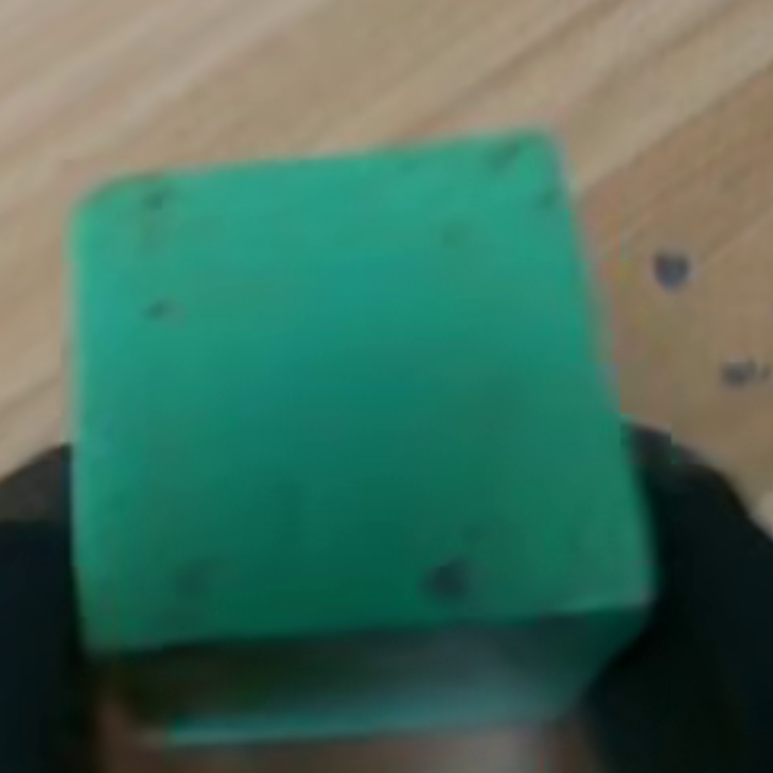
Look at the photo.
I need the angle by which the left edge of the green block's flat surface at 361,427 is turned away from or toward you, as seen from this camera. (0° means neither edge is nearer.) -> toward by 3 degrees
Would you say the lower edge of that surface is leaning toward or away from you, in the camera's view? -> toward
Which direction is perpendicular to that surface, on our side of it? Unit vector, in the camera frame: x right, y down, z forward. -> (0.06, -0.39, -0.92)
